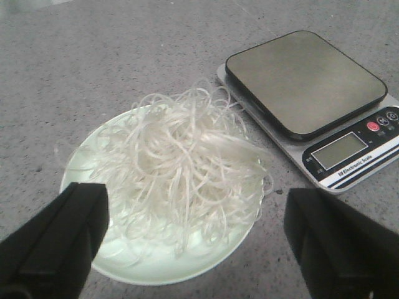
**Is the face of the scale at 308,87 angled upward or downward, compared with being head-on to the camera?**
Up.

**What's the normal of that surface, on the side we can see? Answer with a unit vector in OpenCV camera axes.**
x=0.00, y=-0.60, z=-0.80

